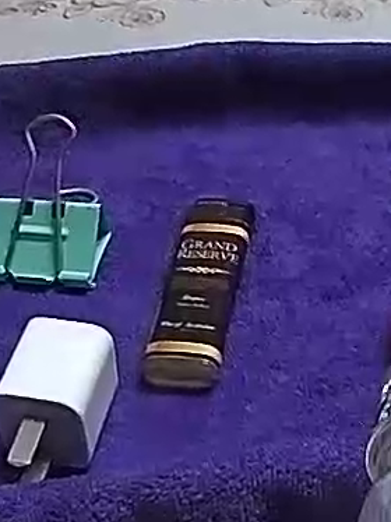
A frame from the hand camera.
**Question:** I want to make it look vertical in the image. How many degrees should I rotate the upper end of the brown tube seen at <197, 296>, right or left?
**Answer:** turn it 13° left

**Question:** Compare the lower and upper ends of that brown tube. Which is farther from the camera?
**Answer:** the upper end

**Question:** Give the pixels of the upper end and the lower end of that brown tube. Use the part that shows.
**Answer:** <221, 199> and <175, 394>

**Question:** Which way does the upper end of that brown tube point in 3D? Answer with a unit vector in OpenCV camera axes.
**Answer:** (0.16, -0.65, 0.74)

